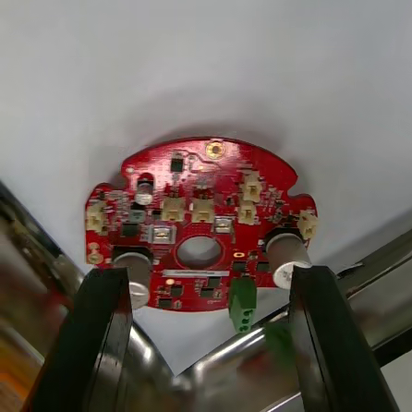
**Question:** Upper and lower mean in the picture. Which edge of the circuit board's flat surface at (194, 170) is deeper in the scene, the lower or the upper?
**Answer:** Lower.

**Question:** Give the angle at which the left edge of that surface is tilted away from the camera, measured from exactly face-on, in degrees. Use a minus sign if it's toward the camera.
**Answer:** -4

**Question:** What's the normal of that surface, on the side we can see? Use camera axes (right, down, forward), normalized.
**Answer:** (0.08, 0.65, -0.76)

